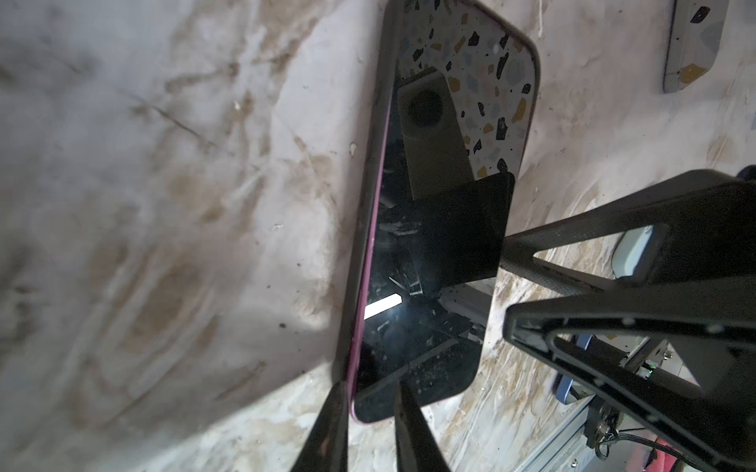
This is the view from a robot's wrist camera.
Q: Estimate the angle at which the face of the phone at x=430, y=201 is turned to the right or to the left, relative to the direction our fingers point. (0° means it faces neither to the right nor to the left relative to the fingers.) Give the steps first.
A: Normal (right, down, forward): [0.42, 0.17, -0.89]
Fingers: [-0.03, -0.41, 0.91]
Result: 24° right
